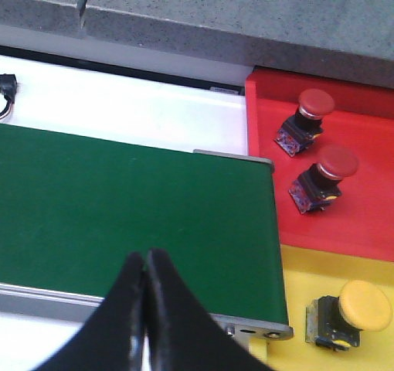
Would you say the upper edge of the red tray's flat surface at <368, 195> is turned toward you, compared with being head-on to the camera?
Nope
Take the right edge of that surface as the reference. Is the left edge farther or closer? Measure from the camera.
Closer
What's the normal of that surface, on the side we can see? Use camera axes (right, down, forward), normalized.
[0.19, -0.57, -0.80]
